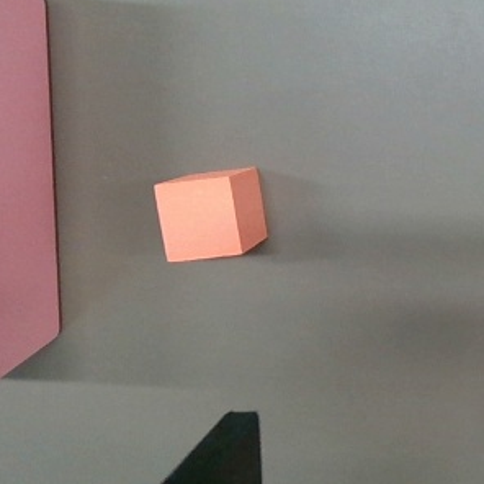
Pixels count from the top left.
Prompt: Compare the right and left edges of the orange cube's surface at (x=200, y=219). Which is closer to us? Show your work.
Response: Normal (right, down, forward): [-0.32, 0.22, -0.92]
Result: the right edge

